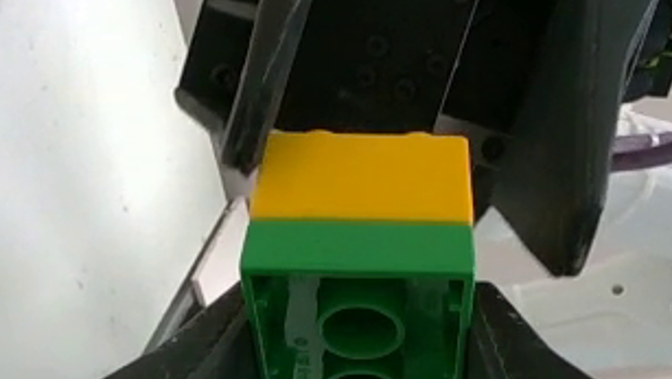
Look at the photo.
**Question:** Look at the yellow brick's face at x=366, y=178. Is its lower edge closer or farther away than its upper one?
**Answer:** Closer.

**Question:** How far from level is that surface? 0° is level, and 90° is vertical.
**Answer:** 80°.

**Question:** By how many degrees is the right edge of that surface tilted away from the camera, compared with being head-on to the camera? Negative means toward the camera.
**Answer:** -2

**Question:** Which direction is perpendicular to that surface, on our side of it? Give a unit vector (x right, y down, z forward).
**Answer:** (-0.05, -0.72, -0.69)

